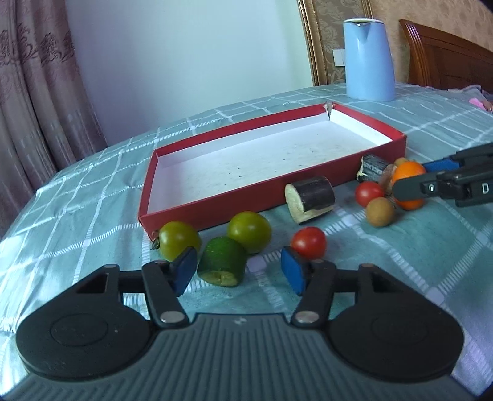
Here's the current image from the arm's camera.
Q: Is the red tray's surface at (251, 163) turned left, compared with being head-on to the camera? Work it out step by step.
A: Normal (right, down, forward): [-0.17, -0.79, -0.59]
Result: yep
